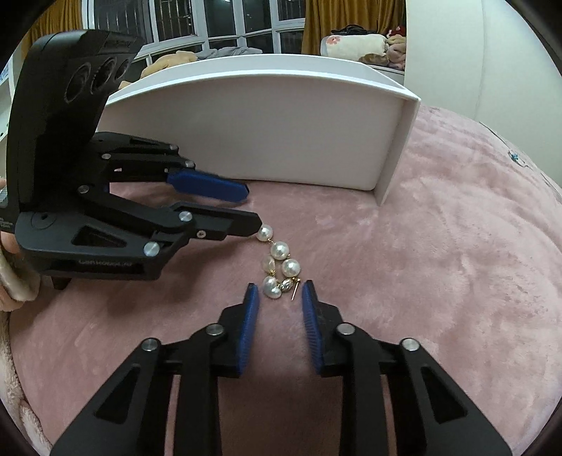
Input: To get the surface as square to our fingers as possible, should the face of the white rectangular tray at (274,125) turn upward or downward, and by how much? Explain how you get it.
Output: Normal (right, down, forward): [-0.11, 0.84, -0.54]
Fingers: [0.00, -0.23, 0.97]
Result: Turn it 44 deg up.
